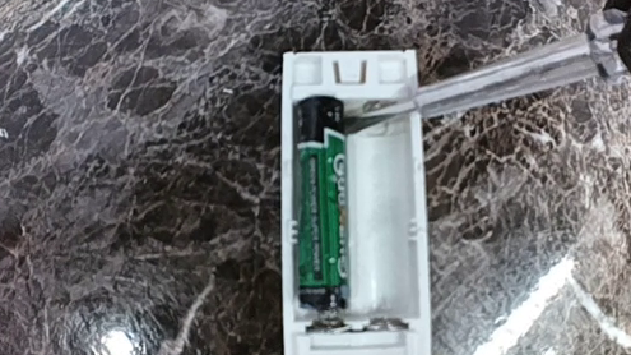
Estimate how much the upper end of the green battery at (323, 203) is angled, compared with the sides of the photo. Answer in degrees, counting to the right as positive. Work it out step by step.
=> Ends: upper (325, 96); lower (322, 309)
Result: 1
